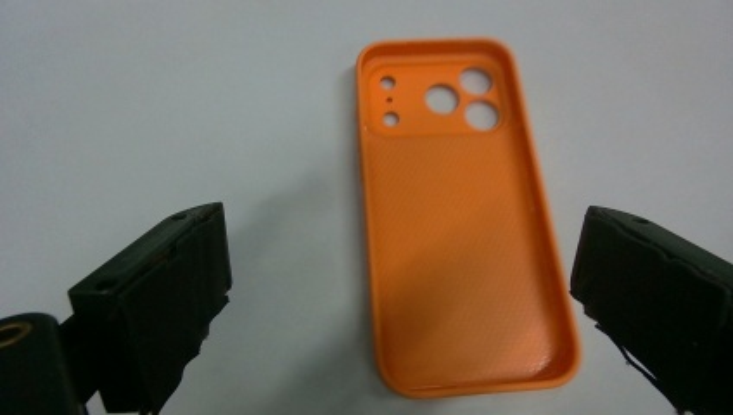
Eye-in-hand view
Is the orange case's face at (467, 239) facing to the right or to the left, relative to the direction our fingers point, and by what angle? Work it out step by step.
Normal (right, down, forward): [0.03, -0.34, -0.94]
Fingers: [0.00, -0.30, 0.95]
Result: Right by 2°.
